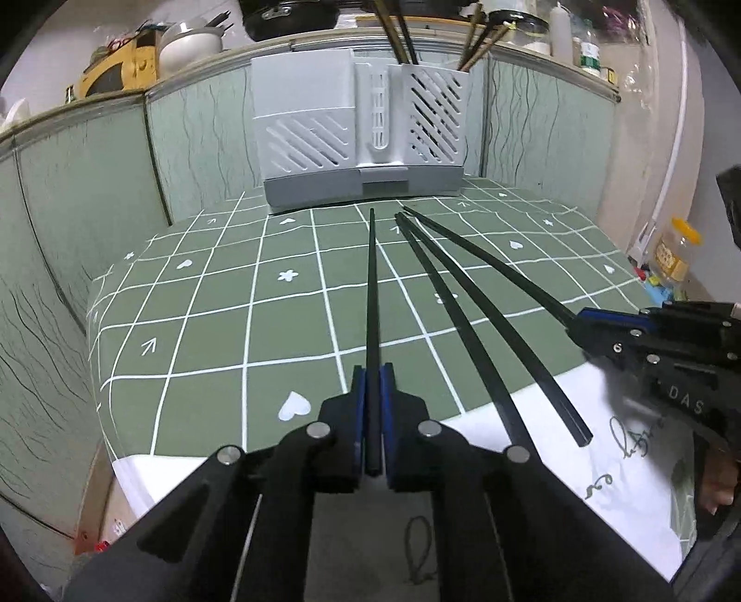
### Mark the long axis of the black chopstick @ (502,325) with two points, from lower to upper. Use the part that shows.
(588,444) and (401,215)

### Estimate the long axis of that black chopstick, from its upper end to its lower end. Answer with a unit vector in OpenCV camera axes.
x=0.30, y=0.62, z=-0.73

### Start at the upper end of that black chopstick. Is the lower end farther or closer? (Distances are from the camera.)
Closer

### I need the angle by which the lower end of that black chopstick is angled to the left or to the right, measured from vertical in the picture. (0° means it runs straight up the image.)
Right by 39 degrees

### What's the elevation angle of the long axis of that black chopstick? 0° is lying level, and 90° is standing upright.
1 degree

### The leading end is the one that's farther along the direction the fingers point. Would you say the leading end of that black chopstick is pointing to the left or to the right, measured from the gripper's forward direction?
Left

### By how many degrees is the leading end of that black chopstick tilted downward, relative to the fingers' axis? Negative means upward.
-26

